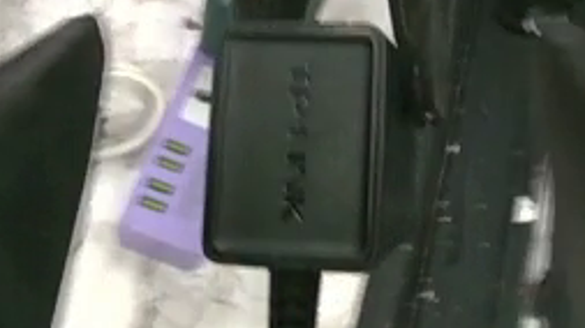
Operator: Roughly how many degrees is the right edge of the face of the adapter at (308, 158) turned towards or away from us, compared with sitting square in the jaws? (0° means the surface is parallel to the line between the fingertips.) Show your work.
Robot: Normal (right, down, forward): [-0.18, -0.01, -0.98]
Line between the fingertips: [1.00, 0.01, -0.07]
Result: towards by 6 degrees
